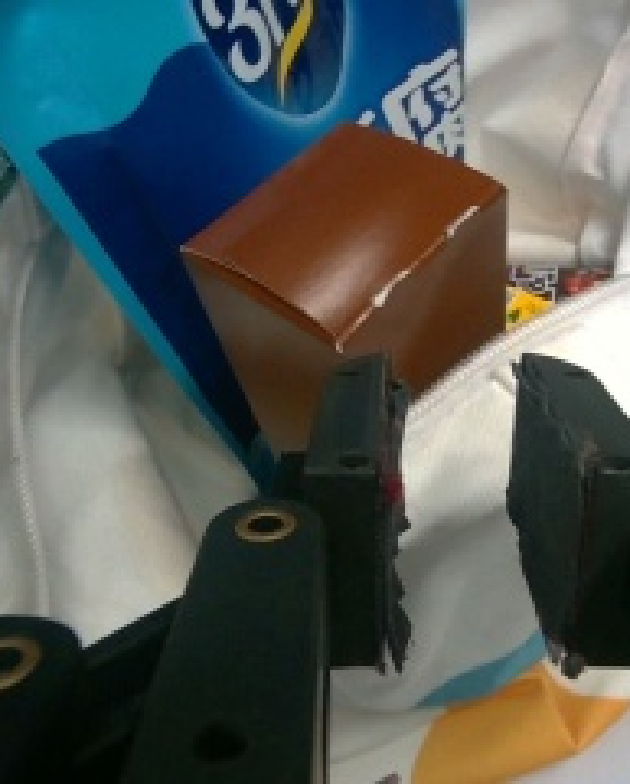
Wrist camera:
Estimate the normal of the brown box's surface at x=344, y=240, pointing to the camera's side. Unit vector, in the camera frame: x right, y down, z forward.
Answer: (-0.17, -0.54, -0.83)
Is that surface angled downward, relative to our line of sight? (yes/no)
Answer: No
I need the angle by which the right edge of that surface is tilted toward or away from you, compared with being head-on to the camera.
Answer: Toward me by 10 degrees
